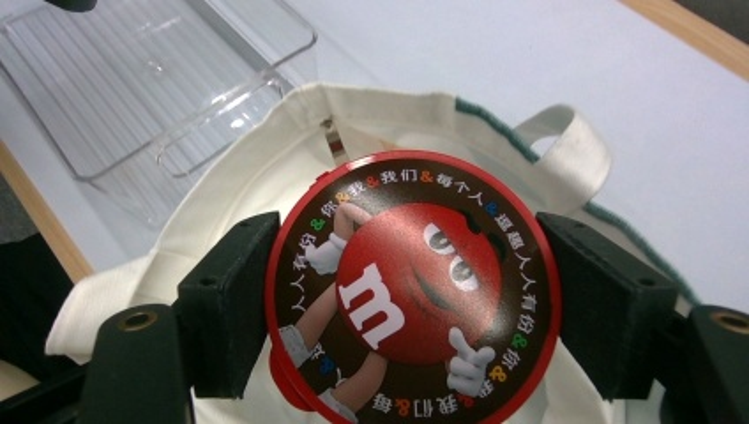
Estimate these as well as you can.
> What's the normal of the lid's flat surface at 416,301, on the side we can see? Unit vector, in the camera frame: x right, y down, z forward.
[-0.03, -0.22, -0.97]
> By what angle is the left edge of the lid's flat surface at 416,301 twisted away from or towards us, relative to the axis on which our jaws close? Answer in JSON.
{"direction": "away", "degrees": 2}
